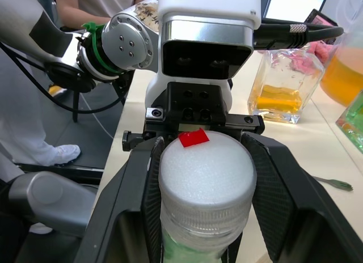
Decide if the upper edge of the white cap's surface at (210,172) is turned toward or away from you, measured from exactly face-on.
away from me
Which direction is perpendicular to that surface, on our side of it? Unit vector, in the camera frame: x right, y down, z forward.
x=-0.03, y=-0.74, z=-0.68
